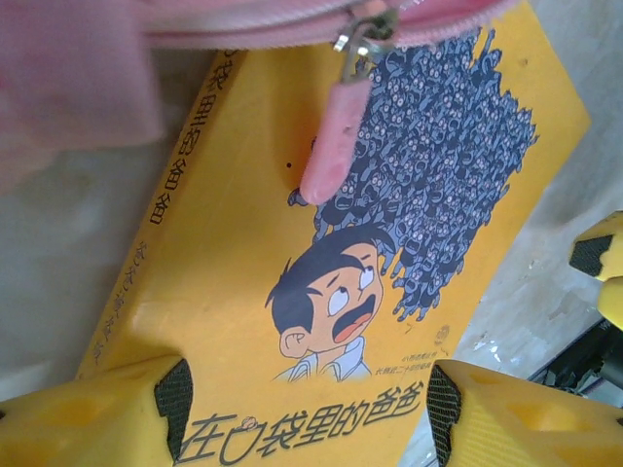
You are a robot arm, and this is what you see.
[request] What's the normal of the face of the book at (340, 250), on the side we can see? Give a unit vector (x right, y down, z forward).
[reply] (0.54, 0.35, -0.77)
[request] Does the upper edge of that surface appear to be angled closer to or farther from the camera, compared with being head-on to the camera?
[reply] Closer.
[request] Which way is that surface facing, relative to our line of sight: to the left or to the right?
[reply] Right.
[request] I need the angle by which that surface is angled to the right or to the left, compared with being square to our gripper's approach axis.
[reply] Right by 32 degrees.
